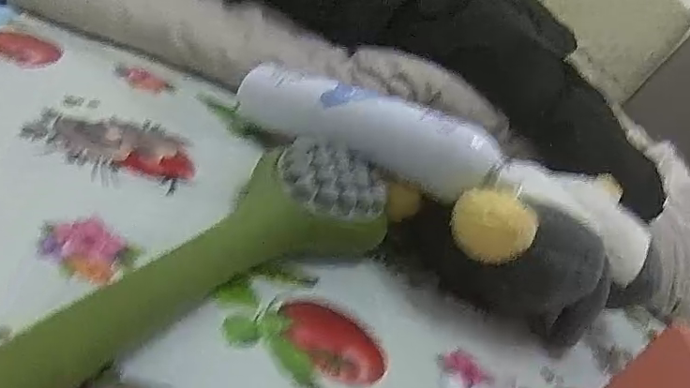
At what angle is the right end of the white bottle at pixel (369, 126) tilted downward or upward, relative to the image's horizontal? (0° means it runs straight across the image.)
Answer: 21° down
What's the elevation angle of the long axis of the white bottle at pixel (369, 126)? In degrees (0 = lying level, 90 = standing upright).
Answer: 18°
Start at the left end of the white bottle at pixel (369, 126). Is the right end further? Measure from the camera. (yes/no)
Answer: No
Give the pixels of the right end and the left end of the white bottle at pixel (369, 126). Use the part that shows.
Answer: (494, 181) and (241, 82)
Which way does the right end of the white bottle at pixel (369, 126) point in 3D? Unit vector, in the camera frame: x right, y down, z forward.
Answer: x=0.80, y=0.38, z=-0.46
